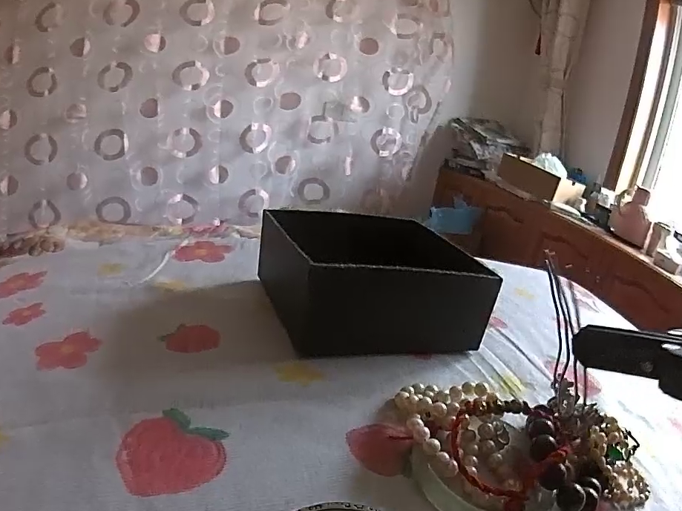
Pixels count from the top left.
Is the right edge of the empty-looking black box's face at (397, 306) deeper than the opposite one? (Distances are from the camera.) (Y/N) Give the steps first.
Normal (right, down, forward): x=0.33, y=0.35, z=-0.87
Result: Y
